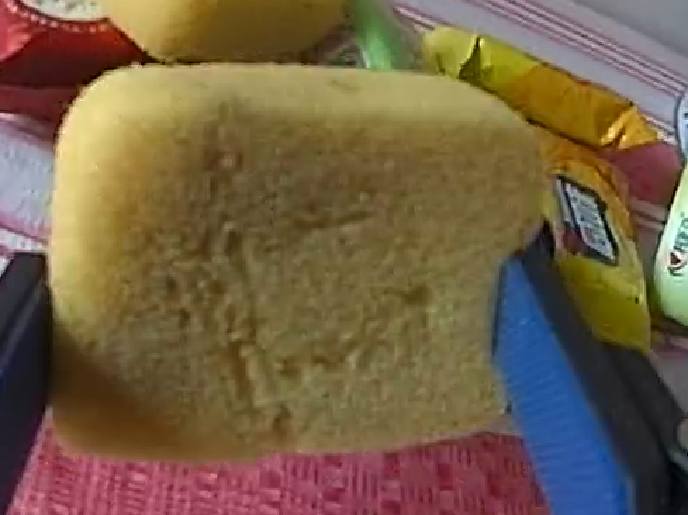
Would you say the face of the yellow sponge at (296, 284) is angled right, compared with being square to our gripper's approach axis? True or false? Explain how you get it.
Normal (right, down, forward): x=0.28, y=0.42, z=-0.87
Fingers: x=-0.08, y=-0.49, z=0.87
Result: true
